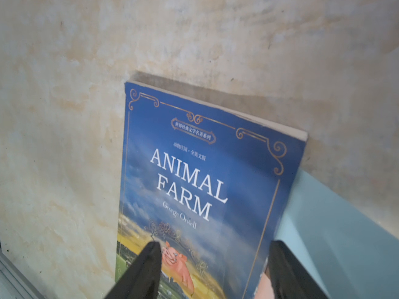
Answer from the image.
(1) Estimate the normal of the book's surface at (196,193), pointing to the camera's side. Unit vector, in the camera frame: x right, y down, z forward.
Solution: x=-0.54, y=0.26, z=-0.80
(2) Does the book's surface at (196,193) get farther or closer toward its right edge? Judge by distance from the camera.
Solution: Closer.
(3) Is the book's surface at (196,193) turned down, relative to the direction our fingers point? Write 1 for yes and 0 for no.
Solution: 0
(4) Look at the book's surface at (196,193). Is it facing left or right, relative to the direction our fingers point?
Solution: Left.
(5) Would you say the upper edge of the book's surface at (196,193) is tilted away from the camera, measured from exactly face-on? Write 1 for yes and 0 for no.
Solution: 0
